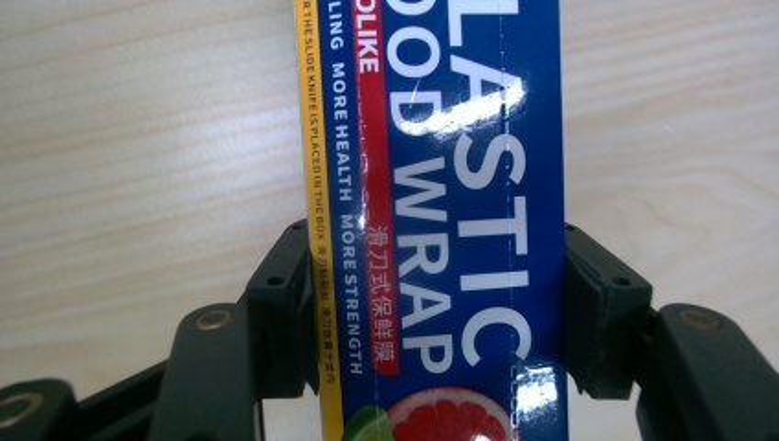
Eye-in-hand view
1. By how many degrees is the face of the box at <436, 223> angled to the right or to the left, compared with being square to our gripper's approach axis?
Right by 3 degrees
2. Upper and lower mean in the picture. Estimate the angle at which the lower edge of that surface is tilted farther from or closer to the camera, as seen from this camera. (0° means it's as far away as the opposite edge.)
Farther by 3 degrees
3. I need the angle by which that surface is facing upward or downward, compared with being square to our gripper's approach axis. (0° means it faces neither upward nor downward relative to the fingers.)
Up by 15 degrees
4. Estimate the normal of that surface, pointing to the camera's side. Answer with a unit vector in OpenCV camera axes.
[0.05, 0.05, -1.00]
